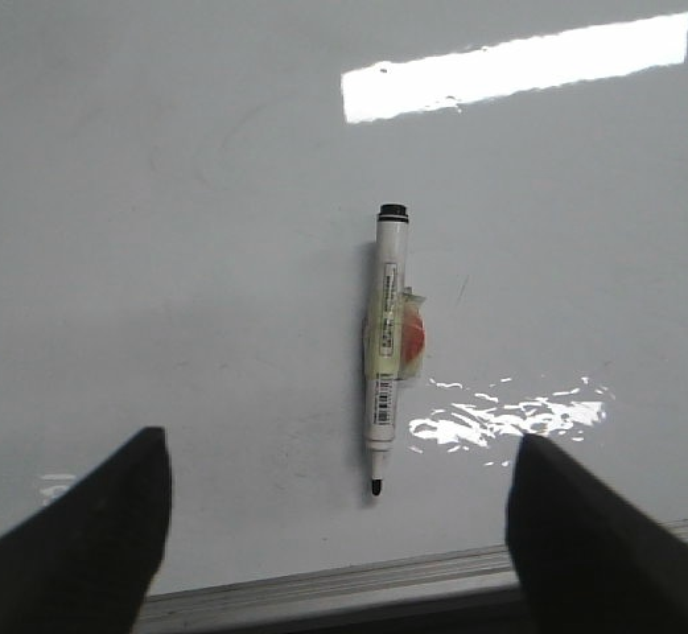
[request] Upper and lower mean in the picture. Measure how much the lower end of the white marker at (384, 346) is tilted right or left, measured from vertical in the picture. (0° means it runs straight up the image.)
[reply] 3 degrees left
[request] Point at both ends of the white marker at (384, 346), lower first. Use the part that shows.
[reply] (376, 494) and (392, 203)
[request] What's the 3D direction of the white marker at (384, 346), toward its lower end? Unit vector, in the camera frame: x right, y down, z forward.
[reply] [-0.06, 1.00, -0.02]
